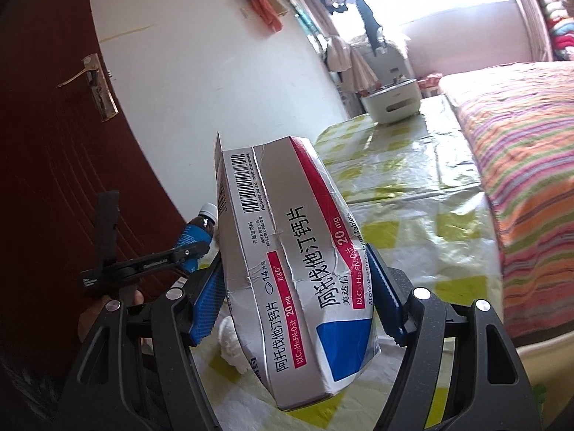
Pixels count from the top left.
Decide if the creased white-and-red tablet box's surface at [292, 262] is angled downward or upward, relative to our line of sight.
Up.
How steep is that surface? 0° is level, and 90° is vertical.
41°.
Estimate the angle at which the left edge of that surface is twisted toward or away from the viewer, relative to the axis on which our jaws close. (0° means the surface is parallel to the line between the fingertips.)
Toward by 1°.
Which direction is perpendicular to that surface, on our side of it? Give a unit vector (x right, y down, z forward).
(-0.01, -0.48, -0.88)
